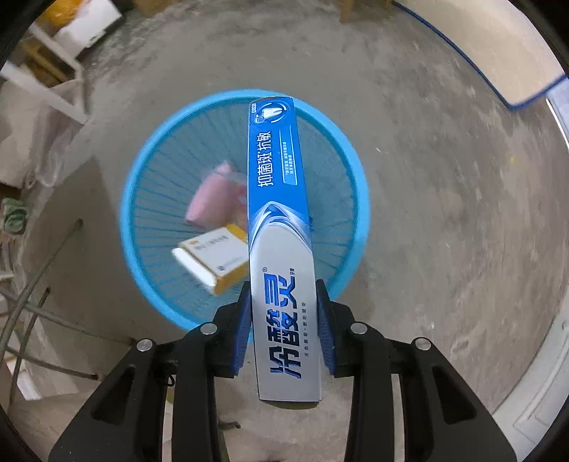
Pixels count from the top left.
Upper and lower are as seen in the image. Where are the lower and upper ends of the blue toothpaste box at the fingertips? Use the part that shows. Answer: (293,403) and (269,97)
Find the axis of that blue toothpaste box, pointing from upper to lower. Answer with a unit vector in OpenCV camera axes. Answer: (0.08, 0.94, -0.34)
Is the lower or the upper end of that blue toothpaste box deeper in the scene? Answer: Upper.
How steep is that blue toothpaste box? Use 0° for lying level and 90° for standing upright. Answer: 16 degrees.
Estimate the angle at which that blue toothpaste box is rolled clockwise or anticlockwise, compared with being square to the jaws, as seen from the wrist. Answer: Anticlockwise by 5 degrees.
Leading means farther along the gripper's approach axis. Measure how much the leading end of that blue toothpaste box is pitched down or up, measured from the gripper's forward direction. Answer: Up by 56 degrees.
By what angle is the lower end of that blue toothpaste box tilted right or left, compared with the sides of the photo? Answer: Right by 4 degrees.
